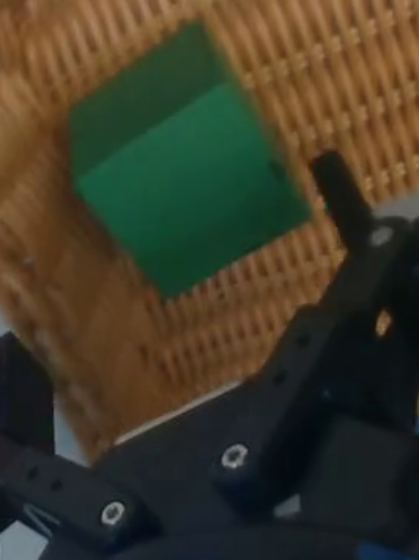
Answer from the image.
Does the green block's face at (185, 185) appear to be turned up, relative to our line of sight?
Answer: No.
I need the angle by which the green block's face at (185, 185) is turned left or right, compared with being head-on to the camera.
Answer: 6 degrees right.
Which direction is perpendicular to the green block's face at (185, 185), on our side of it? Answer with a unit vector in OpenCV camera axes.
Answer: [0.11, 0.56, -0.82]
